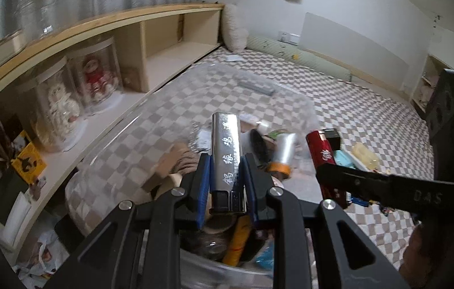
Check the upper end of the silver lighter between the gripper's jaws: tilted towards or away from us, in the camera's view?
Away
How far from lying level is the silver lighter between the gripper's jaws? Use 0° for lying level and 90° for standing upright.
13°
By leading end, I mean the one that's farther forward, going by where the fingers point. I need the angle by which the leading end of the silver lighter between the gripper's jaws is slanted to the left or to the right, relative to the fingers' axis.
1° right
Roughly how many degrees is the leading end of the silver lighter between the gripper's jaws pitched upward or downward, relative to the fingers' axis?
36° up
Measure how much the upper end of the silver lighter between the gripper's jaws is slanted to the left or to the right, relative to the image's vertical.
0°
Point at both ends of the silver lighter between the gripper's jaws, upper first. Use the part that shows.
[225, 111] and [225, 214]
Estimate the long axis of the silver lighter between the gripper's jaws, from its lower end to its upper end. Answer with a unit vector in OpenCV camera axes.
[0.00, -0.88, 0.48]
